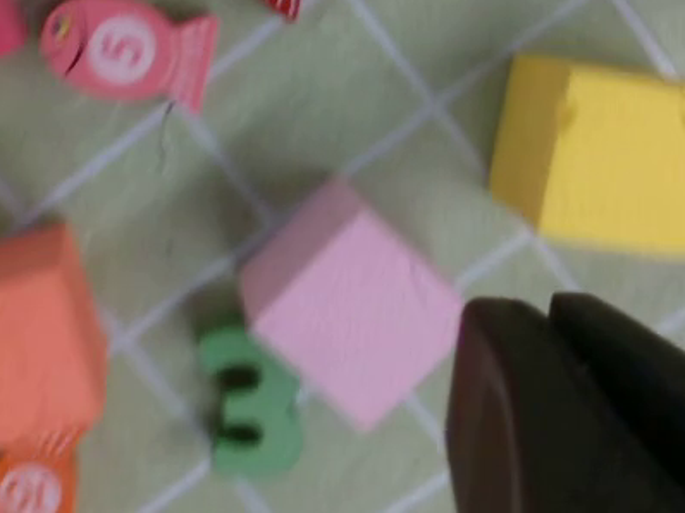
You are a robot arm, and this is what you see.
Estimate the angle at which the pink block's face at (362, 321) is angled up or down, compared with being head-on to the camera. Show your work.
Normal (right, down, forward): x=0.18, y=0.25, z=-0.95
Result: 18 deg down

